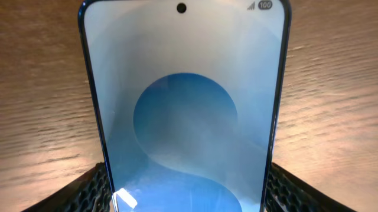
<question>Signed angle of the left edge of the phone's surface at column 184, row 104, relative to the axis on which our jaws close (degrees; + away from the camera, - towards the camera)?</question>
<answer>-2</answer>
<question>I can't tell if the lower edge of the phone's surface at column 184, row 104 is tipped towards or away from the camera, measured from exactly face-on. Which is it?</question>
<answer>Away</answer>
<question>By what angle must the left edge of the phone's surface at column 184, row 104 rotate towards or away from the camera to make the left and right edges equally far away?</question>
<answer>Turn it away from the camera by 1 deg</answer>
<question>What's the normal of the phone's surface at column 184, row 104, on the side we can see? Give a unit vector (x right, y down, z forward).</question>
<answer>x=0.03, y=0.27, z=-0.96</answer>
